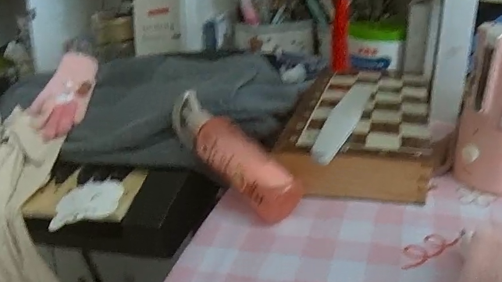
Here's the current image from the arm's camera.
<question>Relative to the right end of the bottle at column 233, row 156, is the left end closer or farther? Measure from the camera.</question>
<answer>Farther.</answer>
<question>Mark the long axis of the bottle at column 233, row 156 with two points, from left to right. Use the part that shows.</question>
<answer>column 173, row 104 and column 294, row 208</answer>
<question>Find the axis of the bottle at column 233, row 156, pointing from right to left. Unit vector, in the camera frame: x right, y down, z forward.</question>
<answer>x=-0.64, y=-0.52, z=0.56</answer>
